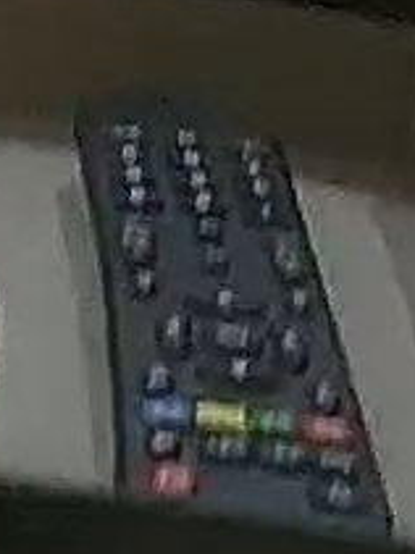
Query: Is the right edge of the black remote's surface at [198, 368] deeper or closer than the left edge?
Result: Deeper
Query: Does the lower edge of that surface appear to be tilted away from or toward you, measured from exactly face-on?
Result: Toward
